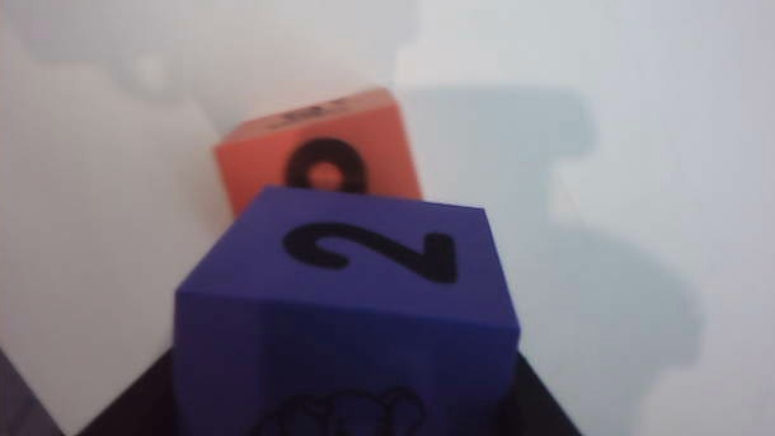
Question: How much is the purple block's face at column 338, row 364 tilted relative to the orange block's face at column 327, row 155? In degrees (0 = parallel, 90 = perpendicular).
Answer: 7°

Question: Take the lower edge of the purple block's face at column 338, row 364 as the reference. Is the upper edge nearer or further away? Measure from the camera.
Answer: nearer

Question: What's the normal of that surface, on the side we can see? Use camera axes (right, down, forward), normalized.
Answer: x=-0.02, y=0.33, z=-0.94

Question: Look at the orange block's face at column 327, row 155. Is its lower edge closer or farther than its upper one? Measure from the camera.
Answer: farther

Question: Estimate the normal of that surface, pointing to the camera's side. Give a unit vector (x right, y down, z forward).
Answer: x=0.09, y=0.27, z=-0.96

